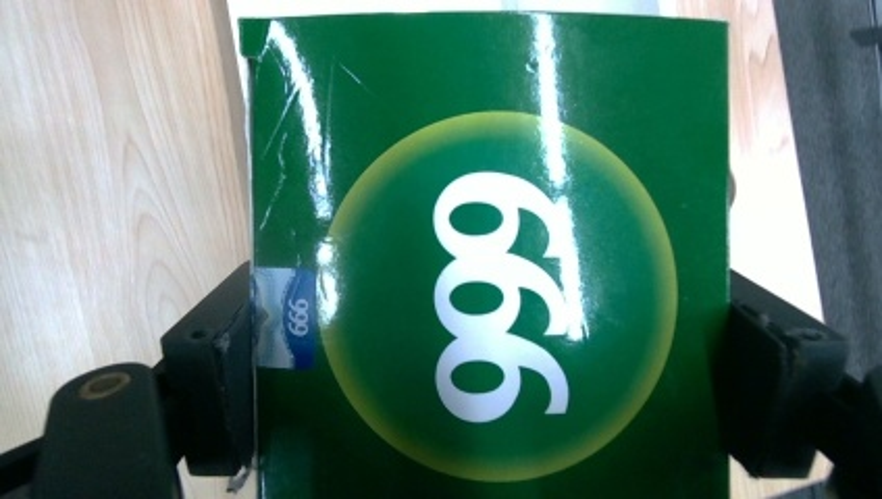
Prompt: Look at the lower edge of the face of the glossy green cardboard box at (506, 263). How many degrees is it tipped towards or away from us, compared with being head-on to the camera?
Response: 5° away

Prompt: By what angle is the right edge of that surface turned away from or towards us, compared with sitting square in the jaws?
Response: 1° away

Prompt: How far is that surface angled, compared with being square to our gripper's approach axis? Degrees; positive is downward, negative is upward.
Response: -15

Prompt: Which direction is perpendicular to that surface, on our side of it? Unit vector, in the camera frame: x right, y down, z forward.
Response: [0.03, 0.06, -1.00]

